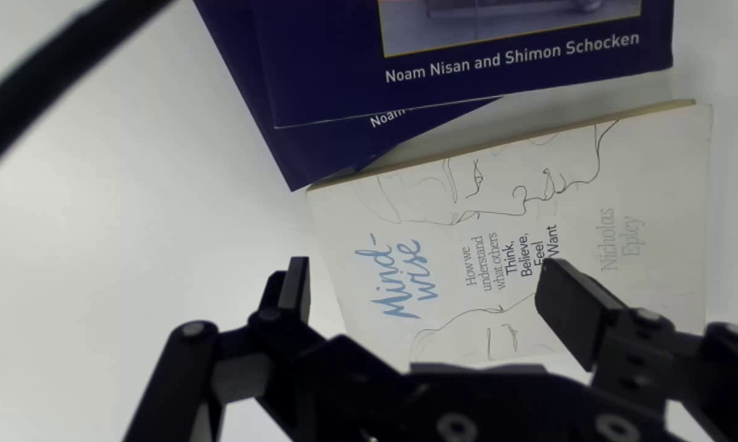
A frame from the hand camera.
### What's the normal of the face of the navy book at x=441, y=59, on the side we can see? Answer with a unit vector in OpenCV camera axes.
[-0.06, 0.31, -0.95]

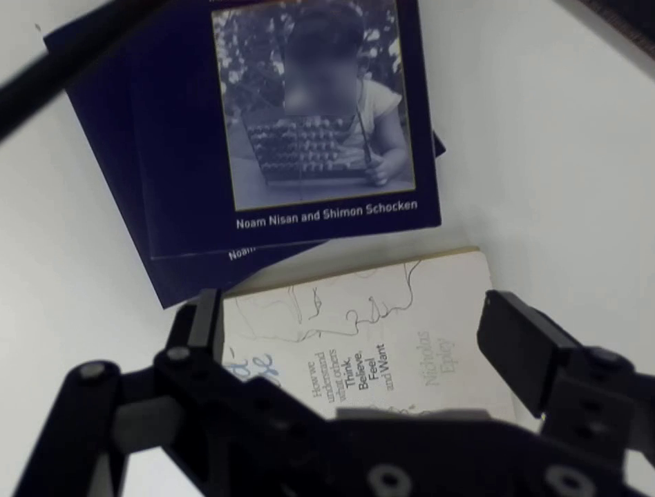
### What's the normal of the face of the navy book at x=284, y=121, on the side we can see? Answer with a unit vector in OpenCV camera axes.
[0.01, 0.06, -1.00]

